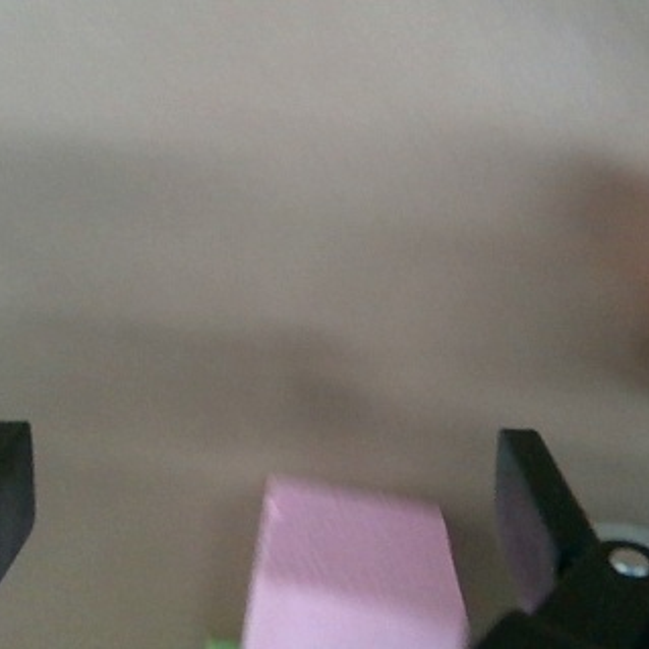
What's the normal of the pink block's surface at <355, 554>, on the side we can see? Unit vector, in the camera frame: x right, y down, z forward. [0.15, -0.95, -0.28]
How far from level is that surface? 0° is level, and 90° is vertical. 90 deg.
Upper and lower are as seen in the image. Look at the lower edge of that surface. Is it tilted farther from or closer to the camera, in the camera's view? Closer.
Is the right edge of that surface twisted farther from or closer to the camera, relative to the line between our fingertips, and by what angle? 10 deg farther.
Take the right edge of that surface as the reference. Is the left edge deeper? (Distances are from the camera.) No.
